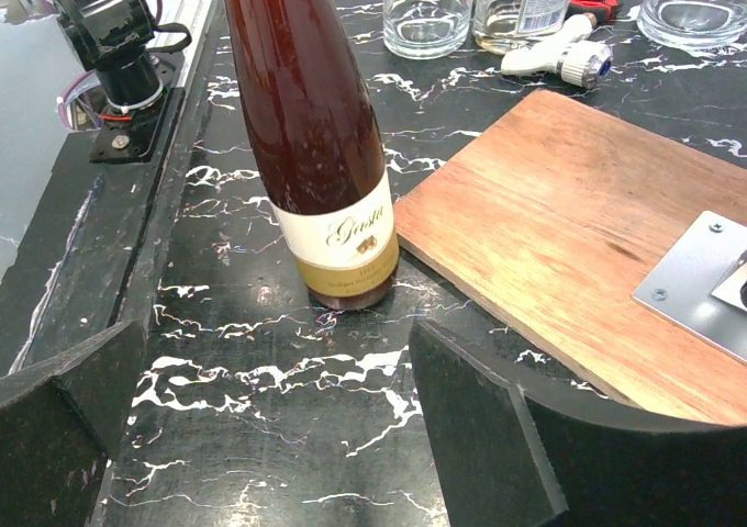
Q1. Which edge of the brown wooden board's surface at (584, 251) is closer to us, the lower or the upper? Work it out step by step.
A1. Normal (right, down, forward): x=-0.01, y=-0.57, z=-0.82
Result: lower

